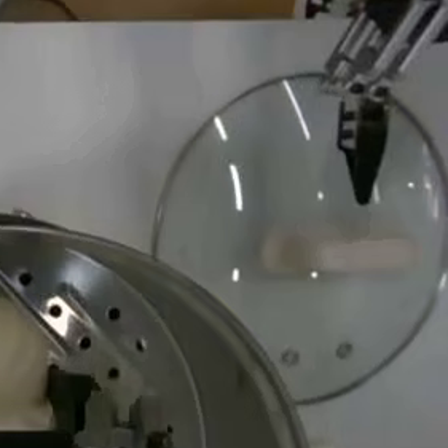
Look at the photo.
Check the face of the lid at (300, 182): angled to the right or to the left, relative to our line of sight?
Right

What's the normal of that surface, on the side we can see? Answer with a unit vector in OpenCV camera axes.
x=0.60, y=0.03, z=-0.80

